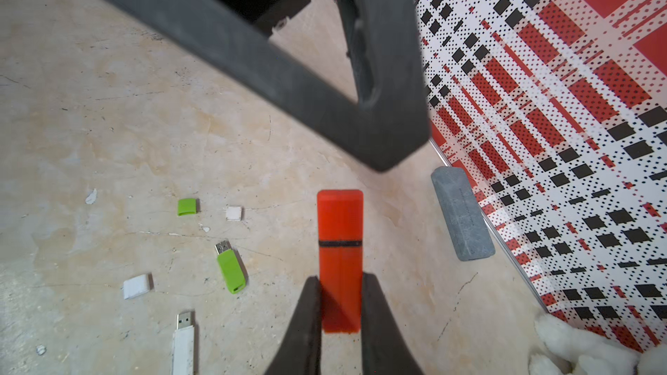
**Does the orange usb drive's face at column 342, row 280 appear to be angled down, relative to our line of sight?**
Yes

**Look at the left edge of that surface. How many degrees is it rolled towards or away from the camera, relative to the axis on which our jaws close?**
4° towards the camera

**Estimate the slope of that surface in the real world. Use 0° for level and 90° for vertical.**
47°

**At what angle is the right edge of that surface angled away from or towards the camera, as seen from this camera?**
5° away from the camera

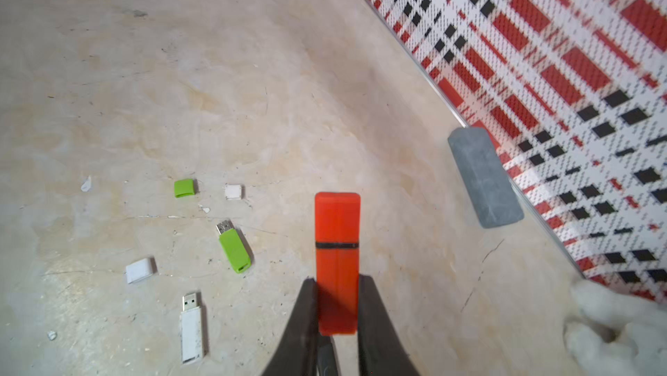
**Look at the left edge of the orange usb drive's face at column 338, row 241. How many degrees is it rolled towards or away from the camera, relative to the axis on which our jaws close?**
0°

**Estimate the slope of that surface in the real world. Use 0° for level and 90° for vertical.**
37°

